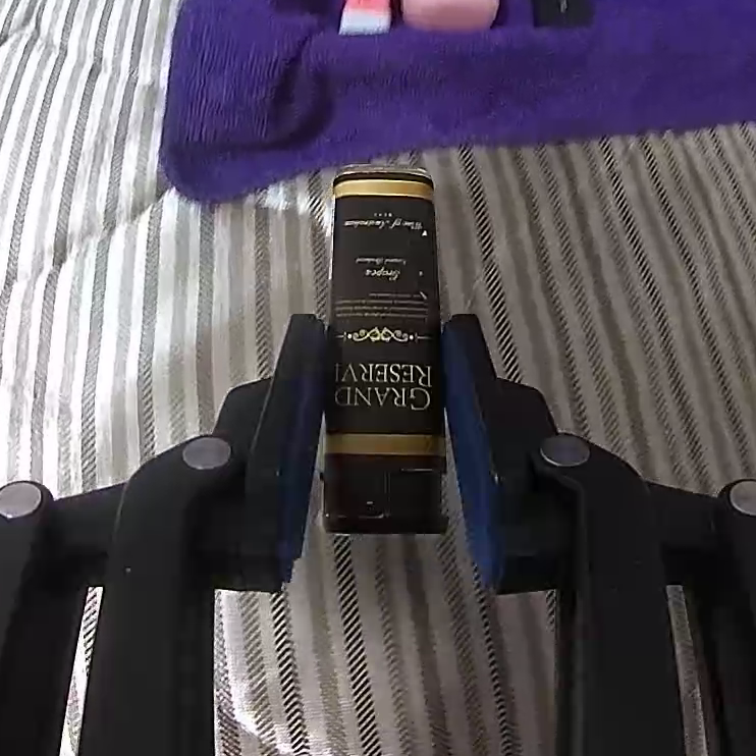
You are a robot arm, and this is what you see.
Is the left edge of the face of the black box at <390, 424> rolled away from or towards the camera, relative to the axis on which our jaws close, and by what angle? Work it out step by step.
Normal (right, down, forward): [0.00, -0.14, -0.99]
Line between the fingertips: [1.00, 0.00, 0.01]
Result: 1° away from the camera

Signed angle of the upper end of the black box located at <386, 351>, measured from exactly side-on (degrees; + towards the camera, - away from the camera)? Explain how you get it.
Ends: upper <385, 167>; lower <386, 533>
Axis, lower to upper (right, down, forward): [0.00, -0.98, 0.19]
Result: -15

